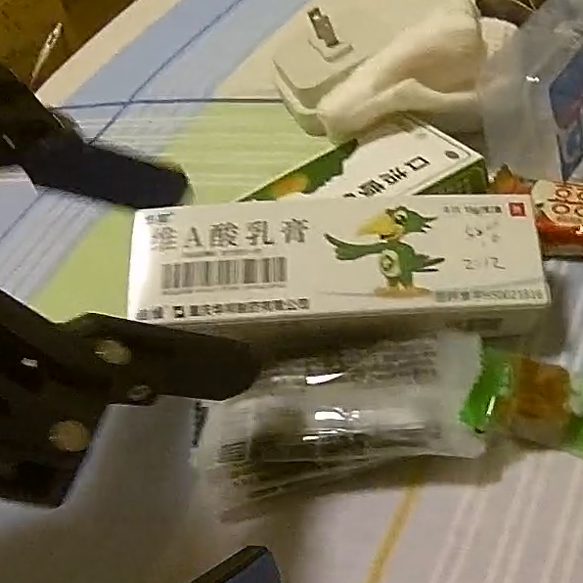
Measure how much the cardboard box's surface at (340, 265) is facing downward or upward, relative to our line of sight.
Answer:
upward by 26°
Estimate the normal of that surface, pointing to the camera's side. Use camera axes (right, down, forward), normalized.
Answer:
[-0.06, -0.41, -0.91]
